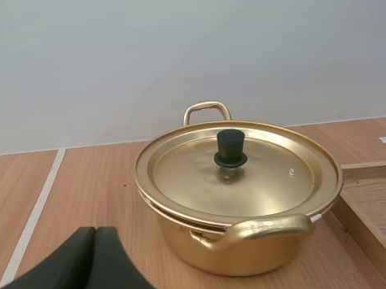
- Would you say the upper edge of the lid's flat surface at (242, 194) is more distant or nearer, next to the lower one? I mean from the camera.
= More distant.
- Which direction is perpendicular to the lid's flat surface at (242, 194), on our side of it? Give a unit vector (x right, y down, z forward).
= (-0.02, -0.88, -0.47)
